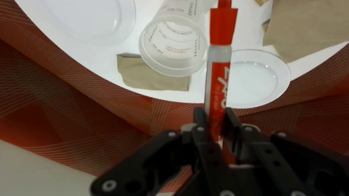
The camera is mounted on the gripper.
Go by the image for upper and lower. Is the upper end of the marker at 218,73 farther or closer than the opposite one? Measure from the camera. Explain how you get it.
Ends: upper 223,0; lower 213,141
Axis, lower to upper (right, down, forward): [-0.02, -0.91, -0.42]
Result: Closer.
